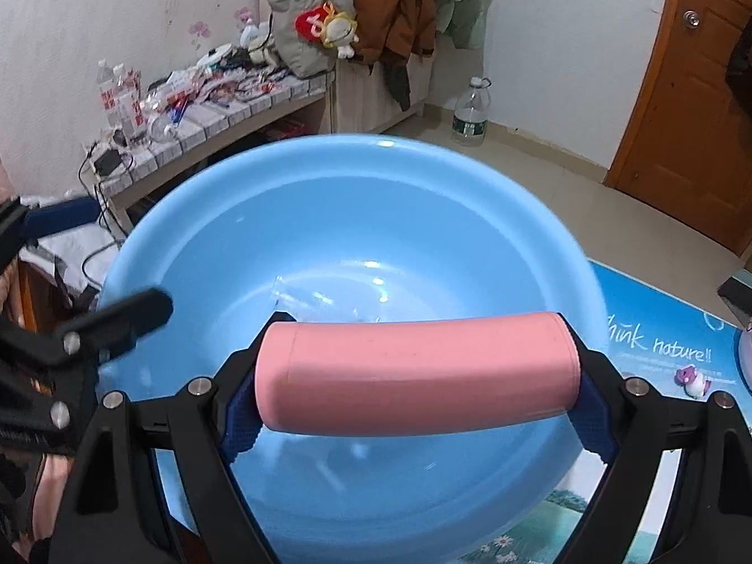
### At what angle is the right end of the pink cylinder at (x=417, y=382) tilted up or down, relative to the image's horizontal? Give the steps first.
Ends: right (x=578, y=355); left (x=254, y=383)
Result: Up by 5 degrees.

